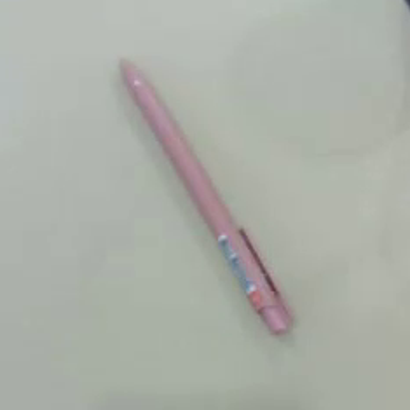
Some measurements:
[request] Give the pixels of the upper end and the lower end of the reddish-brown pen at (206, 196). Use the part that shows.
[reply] (122, 62) and (283, 334)
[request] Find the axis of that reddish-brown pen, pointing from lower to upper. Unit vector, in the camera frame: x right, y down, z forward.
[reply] x=-0.46, y=-0.81, z=0.35
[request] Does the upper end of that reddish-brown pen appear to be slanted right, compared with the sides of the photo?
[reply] No.
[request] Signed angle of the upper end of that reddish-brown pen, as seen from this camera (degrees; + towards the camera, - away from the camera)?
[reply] -22
